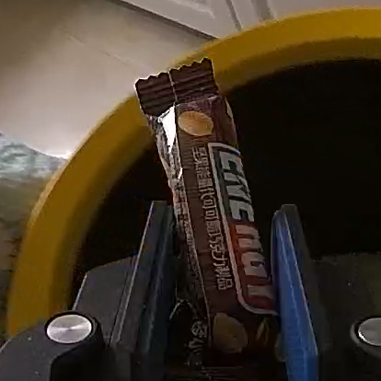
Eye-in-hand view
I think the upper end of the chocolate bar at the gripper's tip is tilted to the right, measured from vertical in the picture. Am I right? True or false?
false
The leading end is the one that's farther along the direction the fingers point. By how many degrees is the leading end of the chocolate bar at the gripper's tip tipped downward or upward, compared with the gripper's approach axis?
40 degrees up
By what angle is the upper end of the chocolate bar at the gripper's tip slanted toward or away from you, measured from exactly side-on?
23 degrees away
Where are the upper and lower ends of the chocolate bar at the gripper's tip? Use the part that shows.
<185, 63> and <245, 366>
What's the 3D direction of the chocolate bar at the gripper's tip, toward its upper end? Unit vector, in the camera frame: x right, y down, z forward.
[-0.16, -0.90, 0.41]
